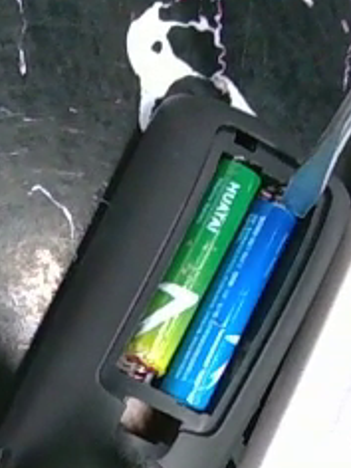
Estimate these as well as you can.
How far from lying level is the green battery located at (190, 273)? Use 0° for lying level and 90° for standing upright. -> 1 deg
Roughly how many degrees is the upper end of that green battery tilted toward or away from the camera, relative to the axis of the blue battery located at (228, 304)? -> 0 deg
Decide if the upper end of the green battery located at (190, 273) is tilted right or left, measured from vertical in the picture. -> right
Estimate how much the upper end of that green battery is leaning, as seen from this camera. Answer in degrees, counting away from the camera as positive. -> 8
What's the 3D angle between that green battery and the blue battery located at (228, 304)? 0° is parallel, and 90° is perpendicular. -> 0 deg
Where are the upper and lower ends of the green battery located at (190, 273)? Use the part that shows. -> (245, 165) and (137, 377)
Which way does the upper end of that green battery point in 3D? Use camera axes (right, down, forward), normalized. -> x=0.44, y=-0.88, z=0.17
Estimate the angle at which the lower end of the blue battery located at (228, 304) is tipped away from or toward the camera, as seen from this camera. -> 7 deg toward
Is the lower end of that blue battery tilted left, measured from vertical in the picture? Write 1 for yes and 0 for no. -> 1
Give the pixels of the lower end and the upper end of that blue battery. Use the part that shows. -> (179, 401) and (280, 204)
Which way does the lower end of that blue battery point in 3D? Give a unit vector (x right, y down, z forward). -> x=-0.44, y=0.88, z=-0.17
